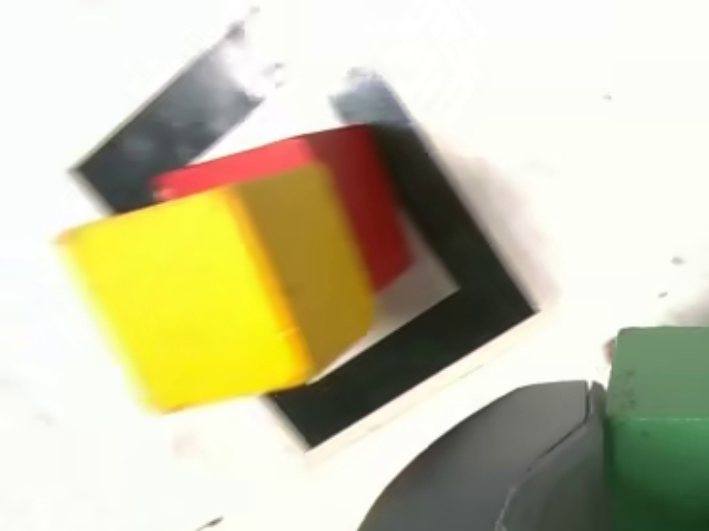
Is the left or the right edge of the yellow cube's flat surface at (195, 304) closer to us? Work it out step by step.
Normal (right, down, forward): (-0.37, 0.24, -0.90)
Result: Right
